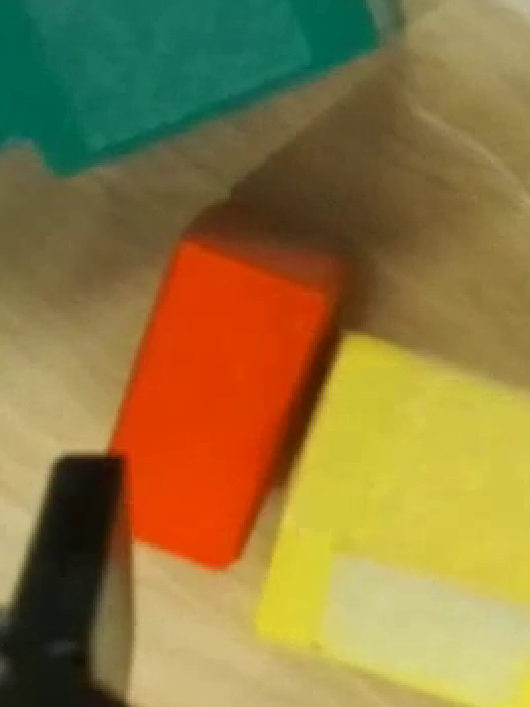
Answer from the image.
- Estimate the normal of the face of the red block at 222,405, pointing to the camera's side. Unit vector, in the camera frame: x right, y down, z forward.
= (-0.14, 0.25, -0.96)
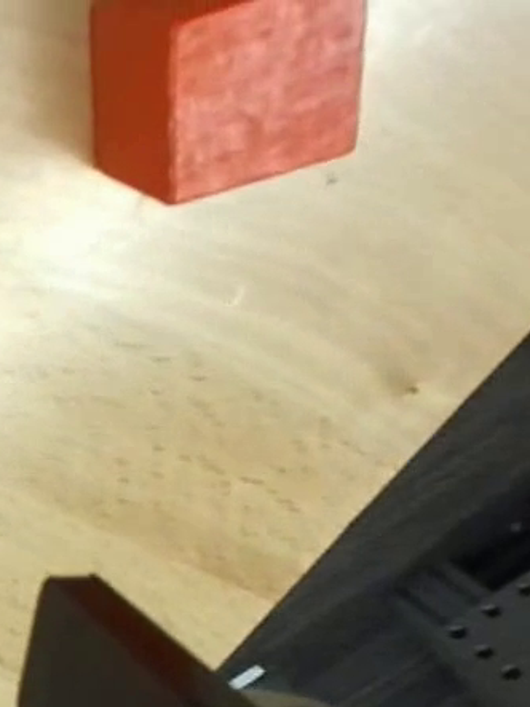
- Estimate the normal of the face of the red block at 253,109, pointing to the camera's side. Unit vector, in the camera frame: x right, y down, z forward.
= (0.50, 0.39, -0.77)
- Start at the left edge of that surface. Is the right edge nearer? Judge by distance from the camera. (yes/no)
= no
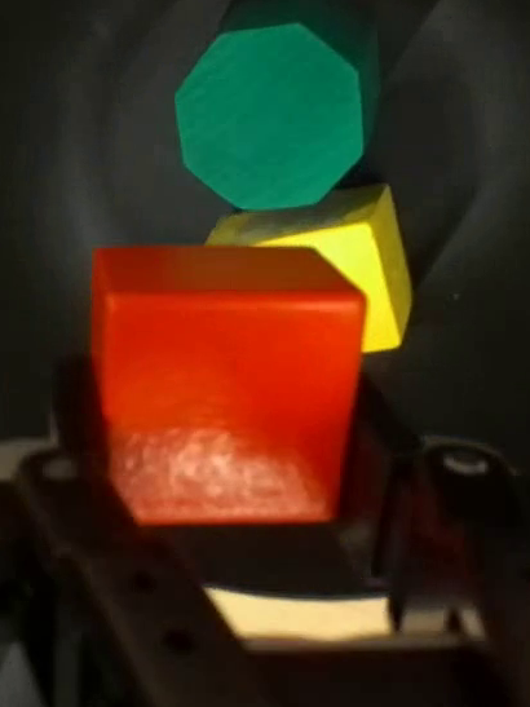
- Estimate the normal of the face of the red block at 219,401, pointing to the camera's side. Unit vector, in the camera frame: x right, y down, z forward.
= (0.28, 0.29, -0.92)
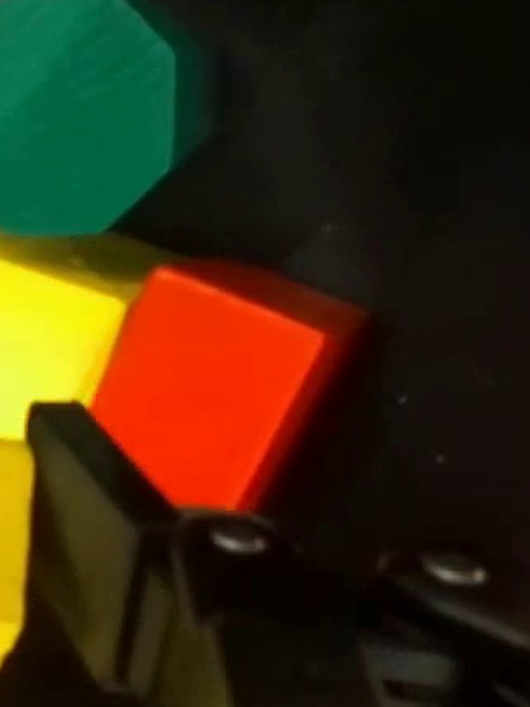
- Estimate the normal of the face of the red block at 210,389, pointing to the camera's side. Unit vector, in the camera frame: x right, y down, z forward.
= (-0.22, 0.23, -0.95)
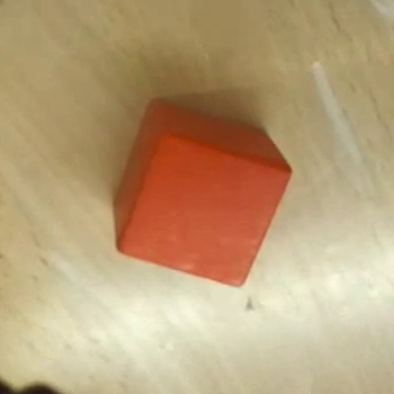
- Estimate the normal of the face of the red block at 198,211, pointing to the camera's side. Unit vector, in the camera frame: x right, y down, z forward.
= (0.10, 0.35, -0.93)
